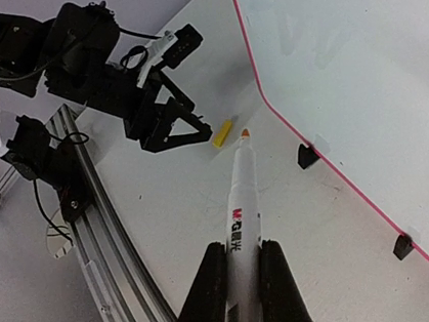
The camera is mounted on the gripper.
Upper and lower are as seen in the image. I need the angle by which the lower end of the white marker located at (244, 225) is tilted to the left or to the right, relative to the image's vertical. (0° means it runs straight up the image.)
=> left by 2 deg
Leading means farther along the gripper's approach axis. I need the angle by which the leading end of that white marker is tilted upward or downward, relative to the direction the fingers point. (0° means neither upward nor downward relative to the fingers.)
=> down by 1 deg
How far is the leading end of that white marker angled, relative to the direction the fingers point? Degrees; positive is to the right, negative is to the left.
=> 1
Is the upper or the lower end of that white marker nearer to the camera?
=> lower
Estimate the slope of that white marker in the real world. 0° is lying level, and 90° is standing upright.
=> 21 deg
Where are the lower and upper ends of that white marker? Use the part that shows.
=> (241, 321) and (246, 129)
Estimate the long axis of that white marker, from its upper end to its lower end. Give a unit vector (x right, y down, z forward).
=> [-0.09, 0.63, -0.77]
